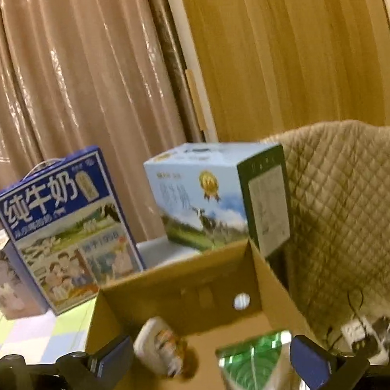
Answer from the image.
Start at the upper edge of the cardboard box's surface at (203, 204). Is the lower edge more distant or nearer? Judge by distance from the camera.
more distant
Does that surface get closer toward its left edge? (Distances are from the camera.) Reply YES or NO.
NO
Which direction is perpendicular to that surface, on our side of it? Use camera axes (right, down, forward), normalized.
x=-0.73, y=0.38, z=-0.56
